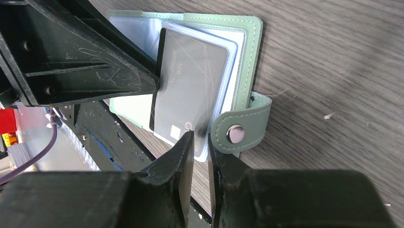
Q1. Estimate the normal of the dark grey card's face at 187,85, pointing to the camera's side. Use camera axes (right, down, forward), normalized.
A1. [-0.55, 0.23, -0.81]

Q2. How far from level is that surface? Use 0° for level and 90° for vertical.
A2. 5 deg

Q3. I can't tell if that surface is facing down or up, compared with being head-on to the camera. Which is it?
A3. down

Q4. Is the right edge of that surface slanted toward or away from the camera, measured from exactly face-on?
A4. toward the camera

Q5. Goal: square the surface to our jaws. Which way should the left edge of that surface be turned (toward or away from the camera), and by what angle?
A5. turn it 33 deg toward the camera

